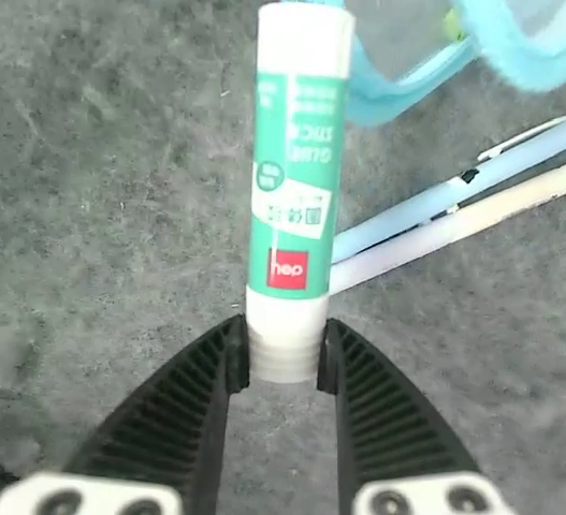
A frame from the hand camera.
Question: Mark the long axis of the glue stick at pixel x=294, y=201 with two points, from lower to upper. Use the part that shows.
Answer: x=280, y=381 and x=308, y=3

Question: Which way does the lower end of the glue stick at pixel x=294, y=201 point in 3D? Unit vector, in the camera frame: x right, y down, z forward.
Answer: [-0.06, 0.93, 0.36]

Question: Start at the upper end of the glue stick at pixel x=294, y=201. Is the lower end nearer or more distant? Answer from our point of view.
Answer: more distant

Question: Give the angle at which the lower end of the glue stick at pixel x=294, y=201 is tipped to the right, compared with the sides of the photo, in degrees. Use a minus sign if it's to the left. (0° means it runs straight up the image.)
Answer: -4

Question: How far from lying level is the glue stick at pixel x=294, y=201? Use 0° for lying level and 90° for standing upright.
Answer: 10°

